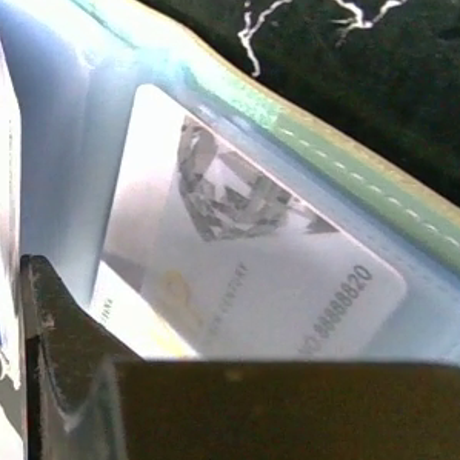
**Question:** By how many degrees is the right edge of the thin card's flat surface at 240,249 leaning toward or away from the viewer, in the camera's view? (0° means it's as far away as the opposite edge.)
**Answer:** Toward by 41 degrees.

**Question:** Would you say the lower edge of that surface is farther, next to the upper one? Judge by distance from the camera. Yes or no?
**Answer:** Yes.

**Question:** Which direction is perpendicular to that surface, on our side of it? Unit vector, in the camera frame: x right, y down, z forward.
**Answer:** x=-0.61, y=0.38, z=-0.69

